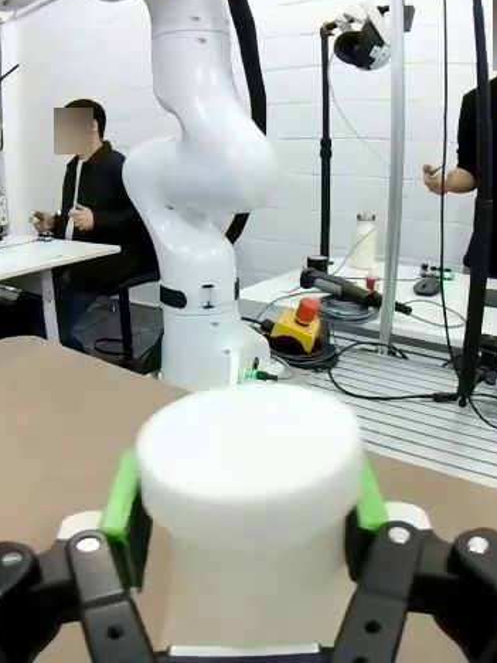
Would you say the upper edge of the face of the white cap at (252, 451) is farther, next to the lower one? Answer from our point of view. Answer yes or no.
Yes.
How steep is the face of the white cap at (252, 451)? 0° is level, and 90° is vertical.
3 deg.
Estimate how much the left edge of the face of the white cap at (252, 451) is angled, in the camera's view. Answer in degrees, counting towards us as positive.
-7
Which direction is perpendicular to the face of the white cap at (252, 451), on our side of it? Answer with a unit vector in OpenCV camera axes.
x=-0.07, y=-0.94, z=-0.34
